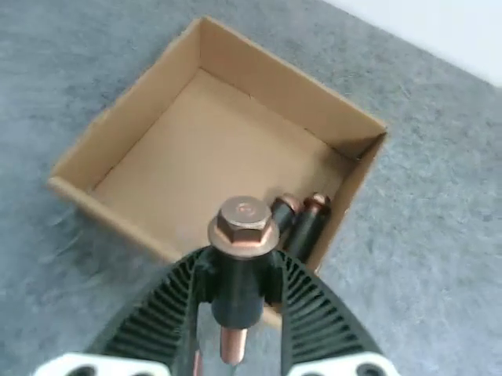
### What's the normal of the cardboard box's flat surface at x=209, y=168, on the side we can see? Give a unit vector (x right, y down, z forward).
(0.16, -0.36, -0.92)

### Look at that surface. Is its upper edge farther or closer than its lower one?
Farther.

